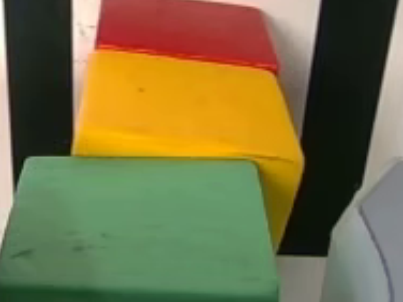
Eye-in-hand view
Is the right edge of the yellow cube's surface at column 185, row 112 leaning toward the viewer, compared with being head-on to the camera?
No.
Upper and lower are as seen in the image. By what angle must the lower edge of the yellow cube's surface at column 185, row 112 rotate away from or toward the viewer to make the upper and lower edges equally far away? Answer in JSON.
{"turn": "away", "degrees": 65}
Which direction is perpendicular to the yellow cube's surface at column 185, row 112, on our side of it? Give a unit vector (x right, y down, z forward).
[0.16, -0.88, -0.45]
